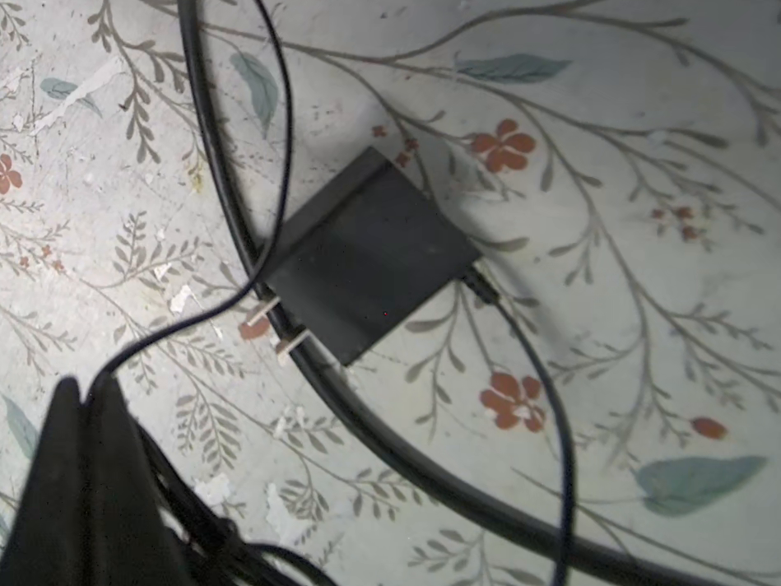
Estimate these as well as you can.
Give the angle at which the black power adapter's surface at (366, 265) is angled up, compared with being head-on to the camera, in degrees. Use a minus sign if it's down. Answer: -21
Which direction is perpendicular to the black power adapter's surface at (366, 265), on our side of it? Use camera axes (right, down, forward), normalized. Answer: x=0.21, y=0.39, z=-0.90
